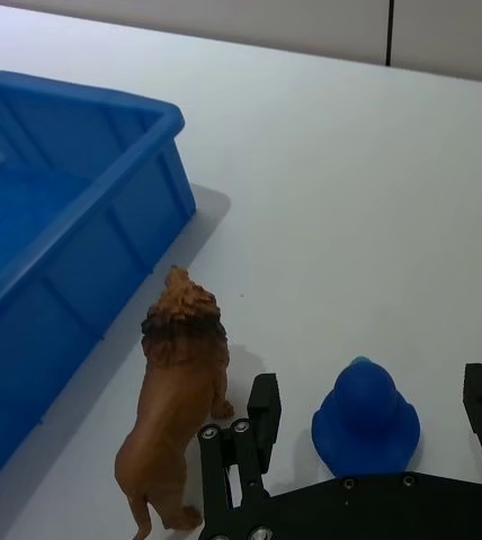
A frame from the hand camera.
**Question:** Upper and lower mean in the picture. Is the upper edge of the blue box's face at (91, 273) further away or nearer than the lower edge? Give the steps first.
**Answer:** Normal (right, down, forward): x=0.90, y=0.28, z=-0.33
Result: nearer

